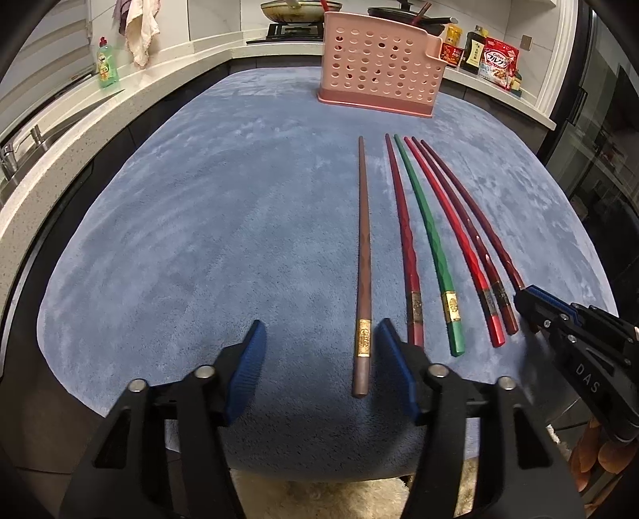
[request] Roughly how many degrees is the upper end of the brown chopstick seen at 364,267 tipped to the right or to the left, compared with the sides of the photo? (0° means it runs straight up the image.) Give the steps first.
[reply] Ends: upper 360,136; lower 360,397
Result: 0°
